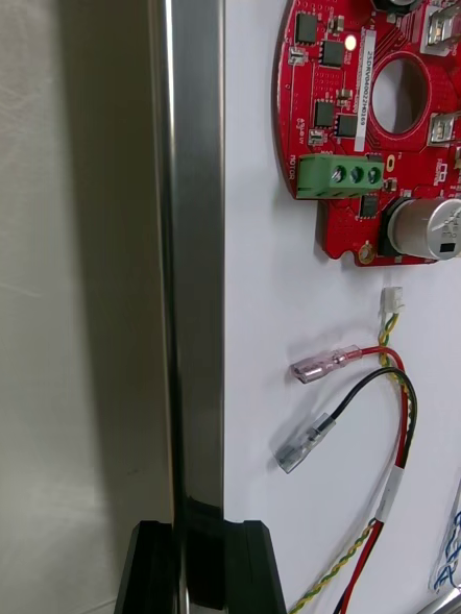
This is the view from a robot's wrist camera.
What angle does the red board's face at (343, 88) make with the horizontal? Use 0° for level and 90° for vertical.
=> 6 degrees
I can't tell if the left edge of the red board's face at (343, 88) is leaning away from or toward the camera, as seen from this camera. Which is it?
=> toward the camera
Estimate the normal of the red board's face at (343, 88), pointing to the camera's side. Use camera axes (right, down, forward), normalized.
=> x=0.44, y=0.22, z=-0.87
